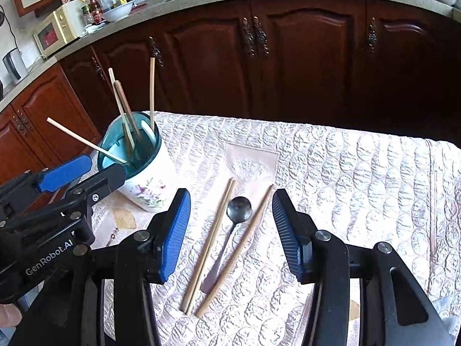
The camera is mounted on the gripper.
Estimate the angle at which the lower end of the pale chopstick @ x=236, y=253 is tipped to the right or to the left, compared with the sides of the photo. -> 30 deg left.
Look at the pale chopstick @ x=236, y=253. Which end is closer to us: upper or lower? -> Lower.
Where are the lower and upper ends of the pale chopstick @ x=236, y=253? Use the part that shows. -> x=196, y=316 and x=272, y=185
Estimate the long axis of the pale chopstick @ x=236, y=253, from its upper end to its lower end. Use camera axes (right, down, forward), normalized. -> [-0.48, 0.75, -0.46]
